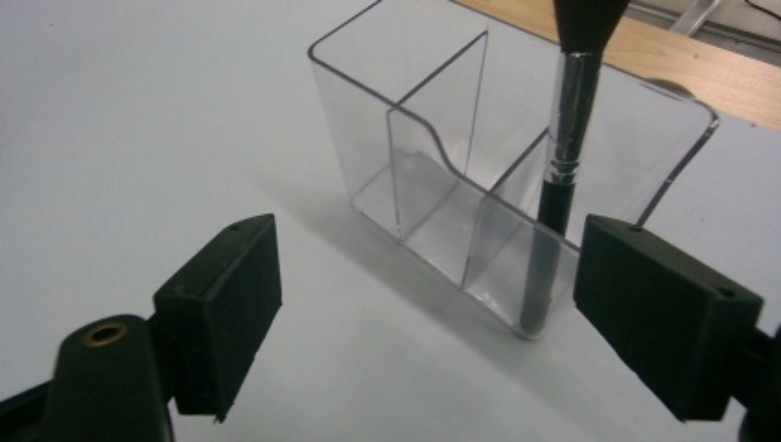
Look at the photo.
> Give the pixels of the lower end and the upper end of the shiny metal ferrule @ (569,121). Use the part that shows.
(557,184) and (583,54)
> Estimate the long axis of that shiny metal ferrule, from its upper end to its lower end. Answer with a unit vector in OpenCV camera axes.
(0.01, 0.88, 0.48)
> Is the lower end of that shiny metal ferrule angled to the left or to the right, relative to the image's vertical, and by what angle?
11° to the left
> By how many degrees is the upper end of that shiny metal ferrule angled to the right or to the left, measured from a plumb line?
13° to the left
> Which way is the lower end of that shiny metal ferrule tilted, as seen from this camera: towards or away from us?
away from us
